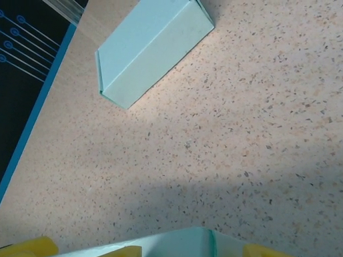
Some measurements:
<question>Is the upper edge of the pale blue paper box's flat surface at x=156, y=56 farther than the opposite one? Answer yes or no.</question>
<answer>no</answer>
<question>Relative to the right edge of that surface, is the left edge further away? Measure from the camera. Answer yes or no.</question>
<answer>no</answer>
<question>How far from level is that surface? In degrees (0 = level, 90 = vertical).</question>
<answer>87 degrees</answer>
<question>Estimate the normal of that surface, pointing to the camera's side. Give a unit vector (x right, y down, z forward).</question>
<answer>x=0.19, y=0.65, z=-0.73</answer>
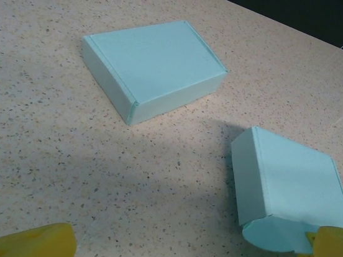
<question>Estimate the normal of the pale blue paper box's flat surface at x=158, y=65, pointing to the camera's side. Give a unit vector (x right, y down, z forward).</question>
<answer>x=0.31, y=-0.51, z=-0.80</answer>
